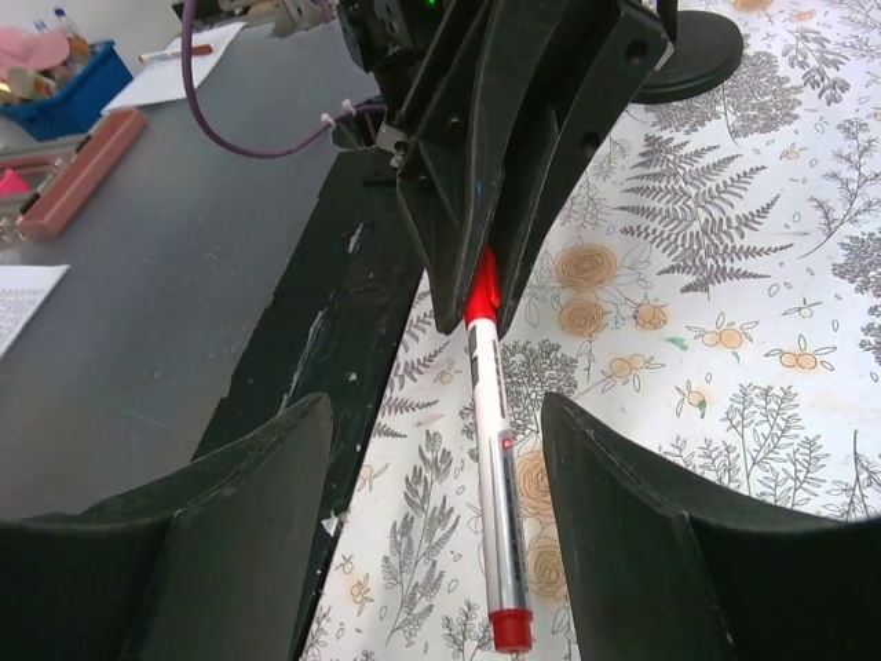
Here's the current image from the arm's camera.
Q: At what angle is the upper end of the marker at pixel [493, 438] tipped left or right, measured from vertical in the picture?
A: 5° left
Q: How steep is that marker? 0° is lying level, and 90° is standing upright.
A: 4°
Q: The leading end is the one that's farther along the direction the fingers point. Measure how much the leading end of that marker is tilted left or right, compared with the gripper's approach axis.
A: 1° left
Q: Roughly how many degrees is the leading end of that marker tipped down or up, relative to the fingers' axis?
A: 1° down
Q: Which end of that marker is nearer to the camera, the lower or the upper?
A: the lower end
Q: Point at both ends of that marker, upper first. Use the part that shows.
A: [476, 249] and [512, 653]
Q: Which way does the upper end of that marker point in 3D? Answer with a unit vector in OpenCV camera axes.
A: [-0.01, -0.75, 0.67]
